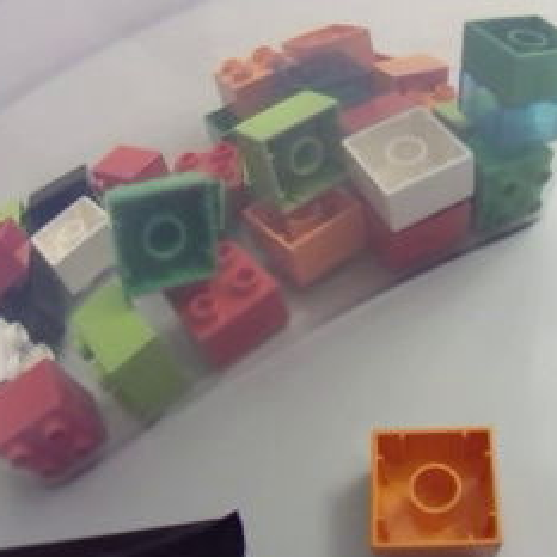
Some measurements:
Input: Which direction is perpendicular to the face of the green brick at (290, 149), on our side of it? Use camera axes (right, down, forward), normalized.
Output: (0.43, 0.67, -0.60)
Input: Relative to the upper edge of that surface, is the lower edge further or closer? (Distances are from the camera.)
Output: further
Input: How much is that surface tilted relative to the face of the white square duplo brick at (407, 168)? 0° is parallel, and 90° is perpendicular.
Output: 2 degrees
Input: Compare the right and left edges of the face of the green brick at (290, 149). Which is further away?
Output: right
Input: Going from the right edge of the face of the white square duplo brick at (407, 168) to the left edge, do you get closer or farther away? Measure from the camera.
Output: closer
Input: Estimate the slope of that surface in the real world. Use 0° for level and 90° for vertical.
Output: 86 degrees
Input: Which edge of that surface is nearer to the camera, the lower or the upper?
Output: upper
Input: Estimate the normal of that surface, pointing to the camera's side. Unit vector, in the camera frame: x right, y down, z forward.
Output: (0.43, 0.65, -0.63)
